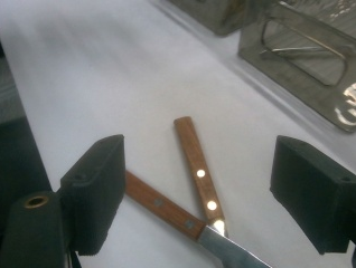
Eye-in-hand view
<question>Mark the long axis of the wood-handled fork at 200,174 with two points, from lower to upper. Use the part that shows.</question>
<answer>222,236 and 181,117</answer>
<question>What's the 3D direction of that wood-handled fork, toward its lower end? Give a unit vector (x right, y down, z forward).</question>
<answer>x=0.24, y=0.76, z=-0.60</answer>
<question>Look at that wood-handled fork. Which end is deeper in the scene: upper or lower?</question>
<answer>Upper.</answer>
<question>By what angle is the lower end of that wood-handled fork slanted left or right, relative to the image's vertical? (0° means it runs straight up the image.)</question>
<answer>Right by 19 degrees.</answer>
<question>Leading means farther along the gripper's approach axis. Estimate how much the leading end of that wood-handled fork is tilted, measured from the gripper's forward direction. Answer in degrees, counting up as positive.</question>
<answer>34</answer>
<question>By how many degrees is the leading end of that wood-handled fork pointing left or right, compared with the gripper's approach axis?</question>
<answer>Left by 16 degrees.</answer>
